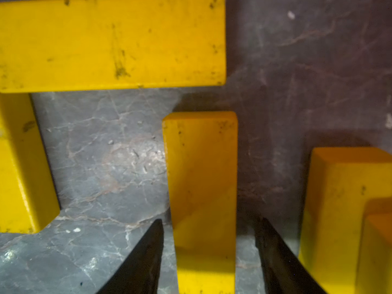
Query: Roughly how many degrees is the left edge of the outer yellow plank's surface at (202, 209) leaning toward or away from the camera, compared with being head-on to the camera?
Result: 6 degrees away from the camera
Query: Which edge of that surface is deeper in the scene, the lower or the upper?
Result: The lower edge
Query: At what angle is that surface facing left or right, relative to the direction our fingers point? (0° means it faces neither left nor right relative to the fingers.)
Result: 3 degrees left
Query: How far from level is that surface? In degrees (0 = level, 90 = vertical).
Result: 0 degrees
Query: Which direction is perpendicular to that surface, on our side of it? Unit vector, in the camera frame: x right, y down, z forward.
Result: x=-0.13, y=0.36, z=-0.92
